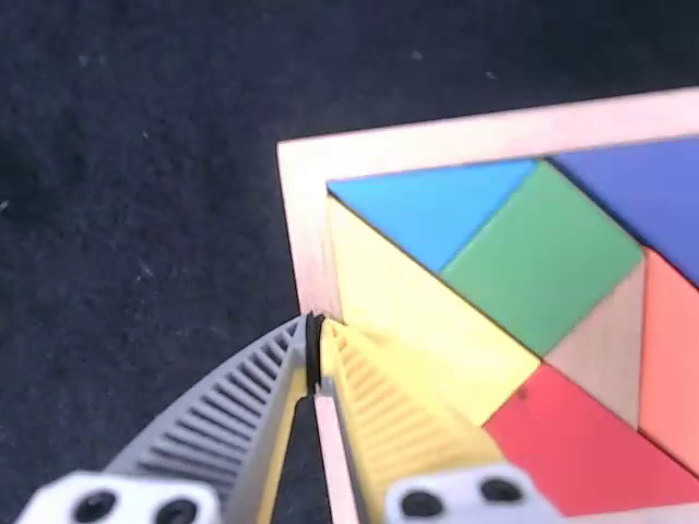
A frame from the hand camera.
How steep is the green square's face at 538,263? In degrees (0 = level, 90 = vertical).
1 deg.
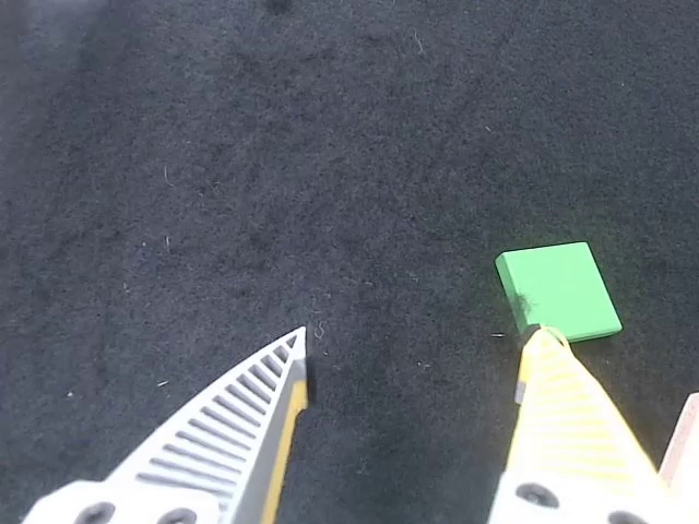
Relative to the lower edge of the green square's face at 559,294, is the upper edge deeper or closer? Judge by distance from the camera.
Deeper.
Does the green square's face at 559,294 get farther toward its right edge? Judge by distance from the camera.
Yes.
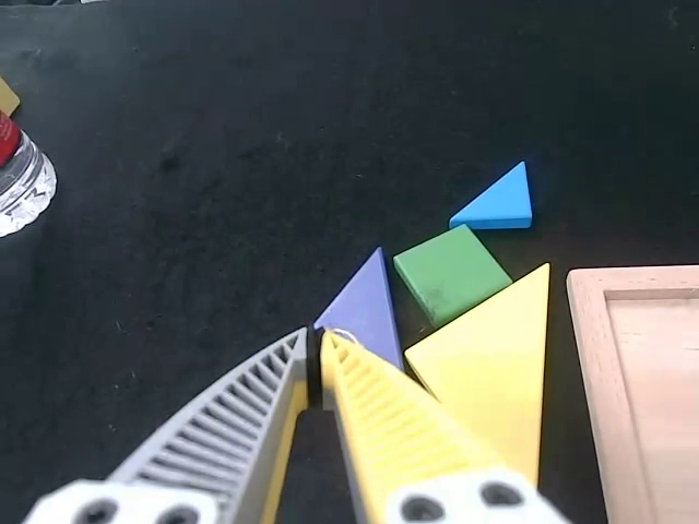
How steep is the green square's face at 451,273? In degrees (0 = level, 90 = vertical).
1 deg.
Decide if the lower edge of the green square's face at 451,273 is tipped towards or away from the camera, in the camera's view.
Towards the camera.
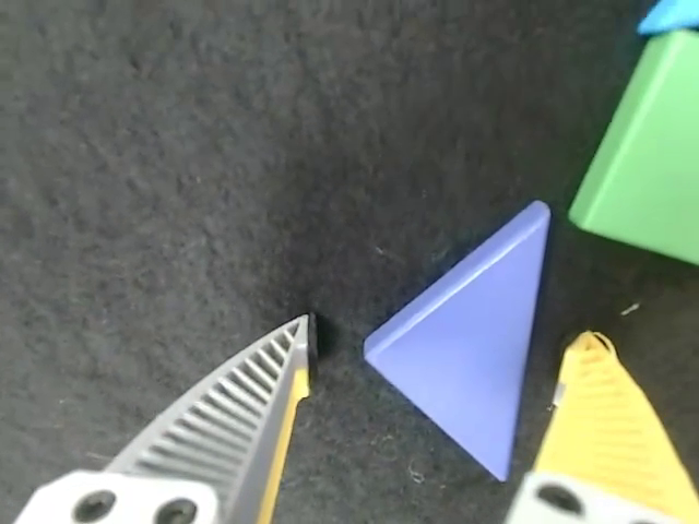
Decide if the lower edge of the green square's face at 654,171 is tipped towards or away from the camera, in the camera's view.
Away from the camera.
